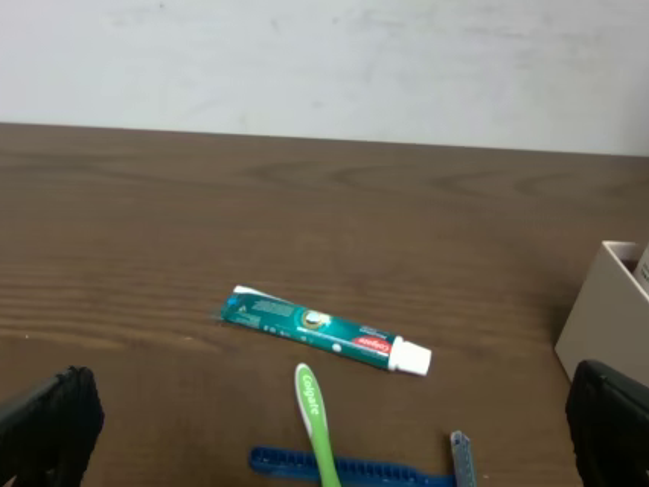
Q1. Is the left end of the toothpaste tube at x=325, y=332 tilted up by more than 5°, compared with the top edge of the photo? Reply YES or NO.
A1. YES

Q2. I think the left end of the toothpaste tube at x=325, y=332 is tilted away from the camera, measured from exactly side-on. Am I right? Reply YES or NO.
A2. YES

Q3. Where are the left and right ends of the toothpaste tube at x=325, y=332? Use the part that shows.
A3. x=224, y=301 and x=429, y=363

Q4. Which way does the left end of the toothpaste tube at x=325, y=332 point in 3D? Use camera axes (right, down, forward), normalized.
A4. [-0.93, -0.22, 0.30]

